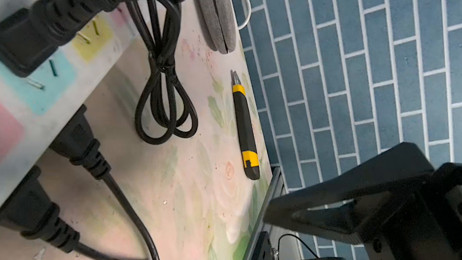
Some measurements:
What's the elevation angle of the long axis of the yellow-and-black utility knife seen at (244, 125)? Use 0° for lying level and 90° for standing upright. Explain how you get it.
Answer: Ends: lower (254, 180); upper (234, 69)
Axis, upper to lower (right, down, forward): (0.18, 0.98, -0.10)
Up: (0.92, -0.17, -0.36)
Result: 2 degrees
